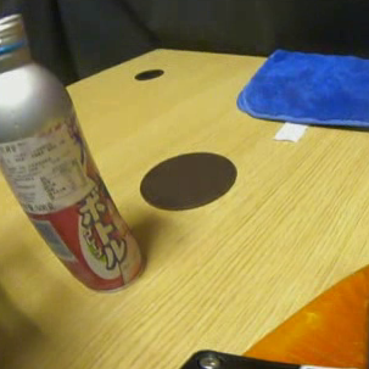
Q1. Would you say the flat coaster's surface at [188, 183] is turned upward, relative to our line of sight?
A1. yes

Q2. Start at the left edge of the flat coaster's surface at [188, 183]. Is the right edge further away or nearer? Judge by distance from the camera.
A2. nearer

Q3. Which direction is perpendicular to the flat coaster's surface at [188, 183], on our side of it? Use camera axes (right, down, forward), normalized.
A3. (-0.27, -0.80, -0.54)

